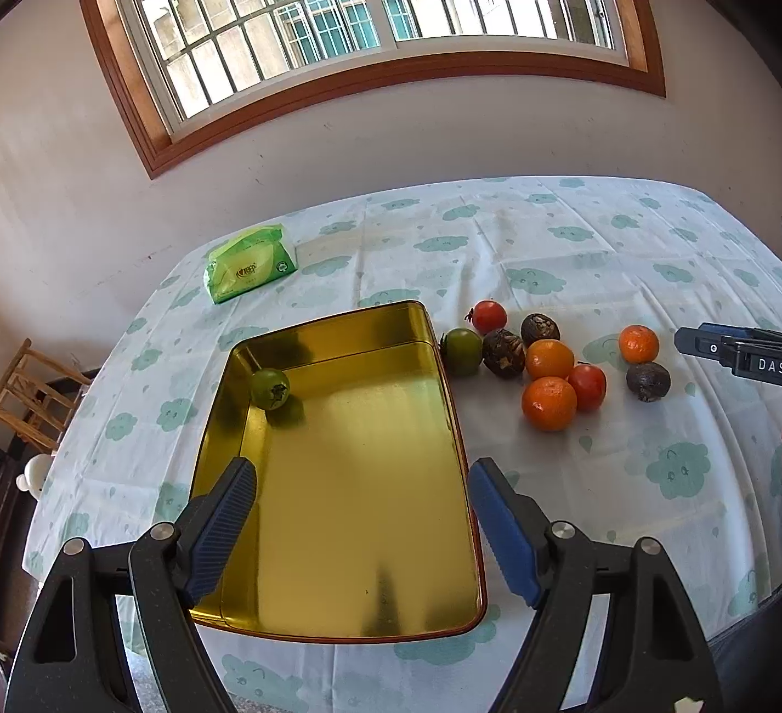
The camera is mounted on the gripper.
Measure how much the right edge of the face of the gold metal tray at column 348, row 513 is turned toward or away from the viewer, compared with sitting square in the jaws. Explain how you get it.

Normal (right, down, forward): [-0.19, -0.68, -0.71]
Line between the fingertips: [1.00, 0.01, 0.10]
Result: 15° toward.

